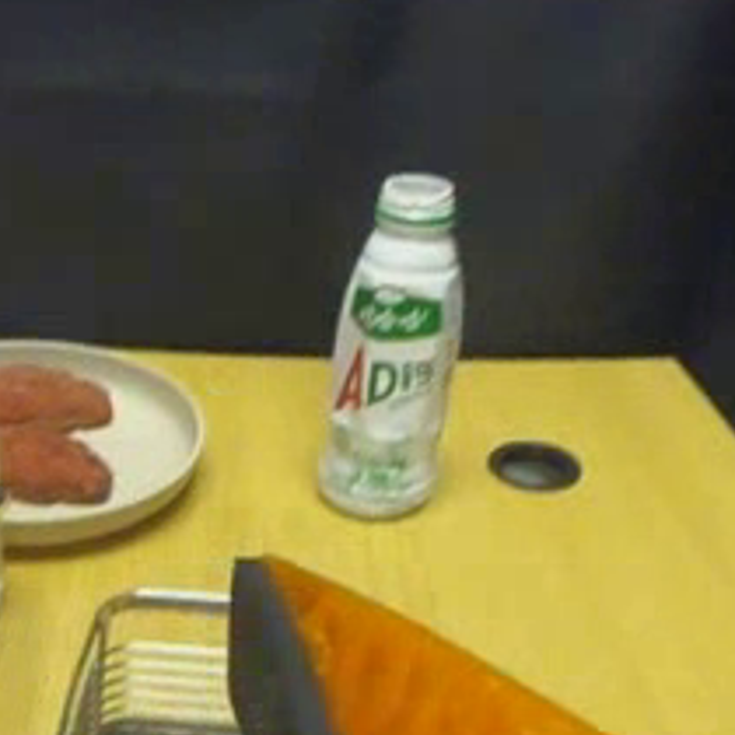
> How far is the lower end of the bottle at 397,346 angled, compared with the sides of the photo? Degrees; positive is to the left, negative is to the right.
8
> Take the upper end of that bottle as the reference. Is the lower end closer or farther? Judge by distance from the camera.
farther
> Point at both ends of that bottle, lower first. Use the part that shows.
370,518 and 418,174
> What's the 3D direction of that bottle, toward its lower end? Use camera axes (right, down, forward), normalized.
[-0.10, 0.93, 0.35]
